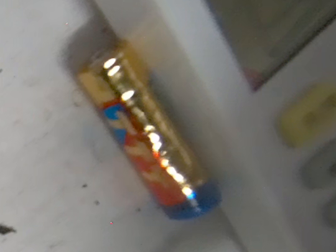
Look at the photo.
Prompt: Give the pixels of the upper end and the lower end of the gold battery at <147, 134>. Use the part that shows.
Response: <98, 56> and <199, 215>

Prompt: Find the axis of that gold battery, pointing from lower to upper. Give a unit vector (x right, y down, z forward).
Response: [-0.46, -0.80, -0.38]

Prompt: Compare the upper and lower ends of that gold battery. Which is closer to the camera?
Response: Upper

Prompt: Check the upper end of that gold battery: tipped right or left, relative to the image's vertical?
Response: Left

